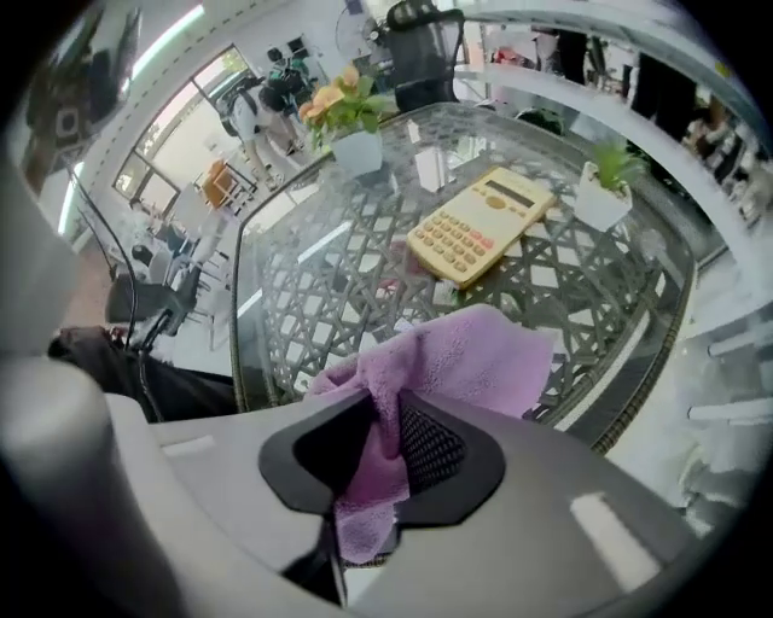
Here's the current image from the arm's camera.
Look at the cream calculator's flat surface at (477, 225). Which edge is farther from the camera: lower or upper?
upper
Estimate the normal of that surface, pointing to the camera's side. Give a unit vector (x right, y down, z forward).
[-0.30, -0.30, -0.91]
